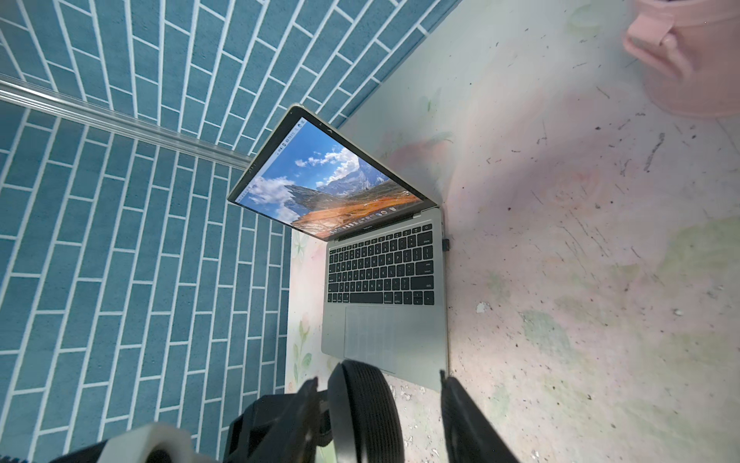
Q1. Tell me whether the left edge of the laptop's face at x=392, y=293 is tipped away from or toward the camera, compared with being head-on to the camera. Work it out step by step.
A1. Normal (right, down, forward): (-0.78, -0.15, -0.61)
Result: away

